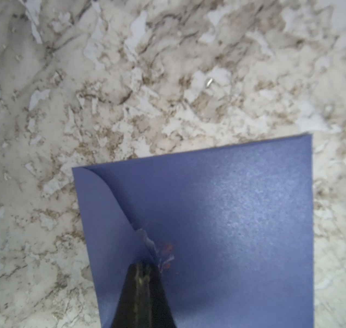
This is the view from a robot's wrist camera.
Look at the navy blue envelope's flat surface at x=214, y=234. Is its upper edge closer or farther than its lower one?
closer
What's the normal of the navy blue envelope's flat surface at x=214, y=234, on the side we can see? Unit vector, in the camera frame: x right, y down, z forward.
[0.04, 0.15, -0.99]
